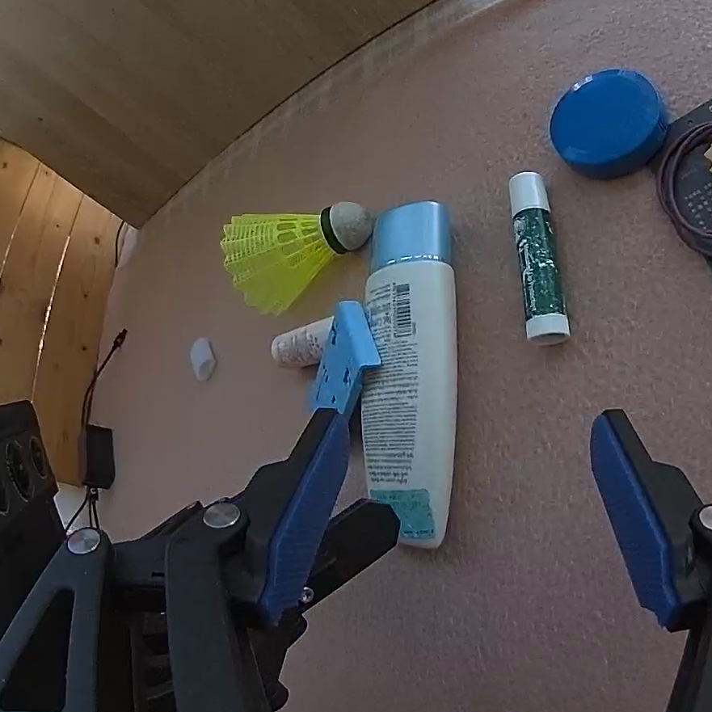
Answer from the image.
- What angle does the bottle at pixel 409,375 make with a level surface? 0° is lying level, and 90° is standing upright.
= 3°
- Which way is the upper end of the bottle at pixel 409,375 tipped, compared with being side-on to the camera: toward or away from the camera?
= Away
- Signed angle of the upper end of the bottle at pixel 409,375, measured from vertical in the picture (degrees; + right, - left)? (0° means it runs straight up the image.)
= 1
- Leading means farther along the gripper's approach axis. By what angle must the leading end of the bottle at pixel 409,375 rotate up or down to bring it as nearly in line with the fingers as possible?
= Turn it 57° down
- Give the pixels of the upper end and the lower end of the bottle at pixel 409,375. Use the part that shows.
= 414,201 and 410,548
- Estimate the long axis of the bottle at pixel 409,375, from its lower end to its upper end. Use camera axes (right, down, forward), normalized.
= [0.04, -0.98, 0.18]
